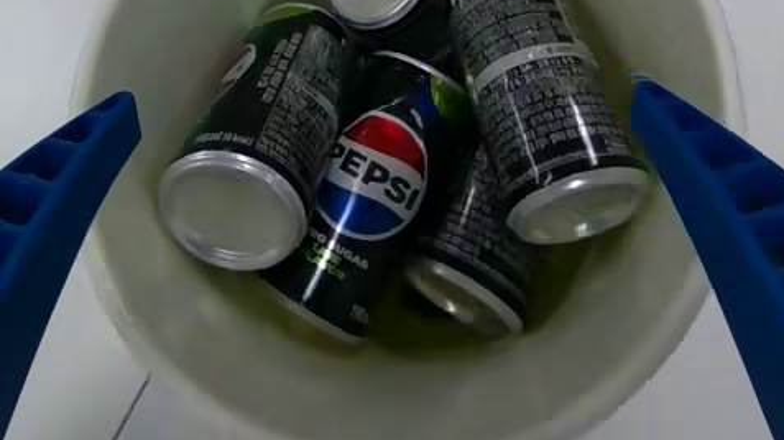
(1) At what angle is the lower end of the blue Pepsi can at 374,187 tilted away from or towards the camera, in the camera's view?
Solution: towards by 7 deg
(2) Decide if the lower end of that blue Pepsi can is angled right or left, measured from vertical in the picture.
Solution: left
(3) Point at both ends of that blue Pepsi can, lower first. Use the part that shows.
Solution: 318,329 and 423,64
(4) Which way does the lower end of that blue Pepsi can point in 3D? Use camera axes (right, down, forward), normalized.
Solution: x=-0.38, y=0.92, z=-0.09
